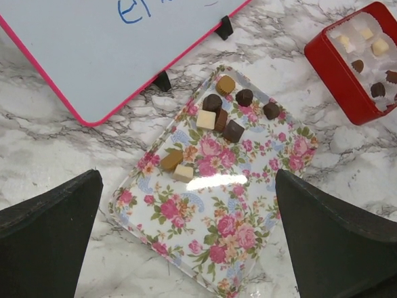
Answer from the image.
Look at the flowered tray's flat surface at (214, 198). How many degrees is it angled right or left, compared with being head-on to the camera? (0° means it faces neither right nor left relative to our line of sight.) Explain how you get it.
Normal (right, down, forward): [0.27, -0.22, -0.94]
Result: 18° right
